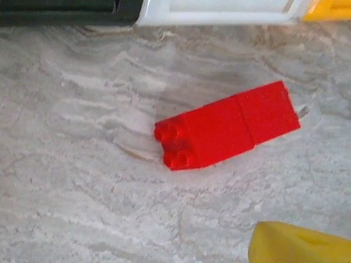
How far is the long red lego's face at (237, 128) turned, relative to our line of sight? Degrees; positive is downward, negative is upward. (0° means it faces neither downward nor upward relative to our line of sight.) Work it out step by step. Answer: Normal (right, down, forward): x=0.53, y=-0.14, z=-0.84
Result: -11
